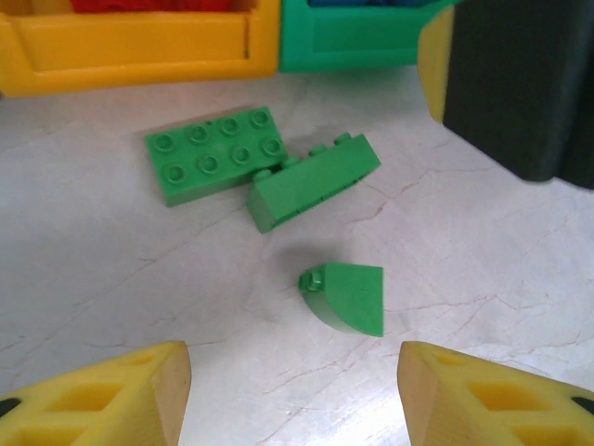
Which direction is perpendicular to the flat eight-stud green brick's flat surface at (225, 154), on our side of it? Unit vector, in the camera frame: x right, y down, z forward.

[0.27, -0.25, -0.93]

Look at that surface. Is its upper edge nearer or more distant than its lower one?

More distant.

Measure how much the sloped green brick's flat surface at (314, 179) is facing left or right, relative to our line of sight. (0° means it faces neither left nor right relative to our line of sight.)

20° right.

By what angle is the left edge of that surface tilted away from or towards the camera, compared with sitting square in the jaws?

16° towards the camera.

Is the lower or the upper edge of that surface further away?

The upper edge.

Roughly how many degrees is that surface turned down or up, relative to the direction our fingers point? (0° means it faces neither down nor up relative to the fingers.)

38° up.

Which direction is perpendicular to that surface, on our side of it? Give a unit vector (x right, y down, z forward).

[0.28, -0.20, -0.94]

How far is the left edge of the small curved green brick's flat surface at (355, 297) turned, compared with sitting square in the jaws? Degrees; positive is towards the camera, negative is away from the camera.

15

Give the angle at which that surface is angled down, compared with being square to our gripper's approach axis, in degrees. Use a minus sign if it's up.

-39

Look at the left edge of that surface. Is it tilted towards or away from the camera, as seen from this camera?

Towards the camera.

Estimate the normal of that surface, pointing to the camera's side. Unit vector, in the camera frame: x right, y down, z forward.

[0.26, -0.22, -0.94]

